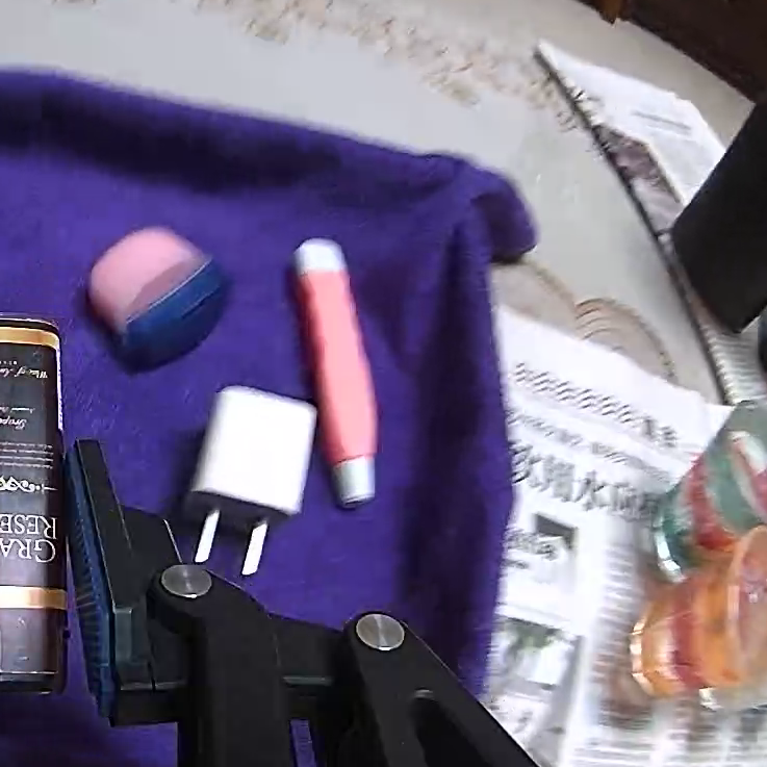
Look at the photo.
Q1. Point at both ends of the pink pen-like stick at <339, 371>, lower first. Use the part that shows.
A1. <356, 505> and <313, 239>

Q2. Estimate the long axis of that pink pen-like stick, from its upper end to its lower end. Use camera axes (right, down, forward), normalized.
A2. (0.19, 0.89, -0.41)

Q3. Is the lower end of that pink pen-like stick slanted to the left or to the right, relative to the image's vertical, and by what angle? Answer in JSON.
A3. {"direction": "right", "degrees": 9}

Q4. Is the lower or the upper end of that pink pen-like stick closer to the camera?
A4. Lower.

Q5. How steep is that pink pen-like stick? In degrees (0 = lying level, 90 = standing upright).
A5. 3 degrees.

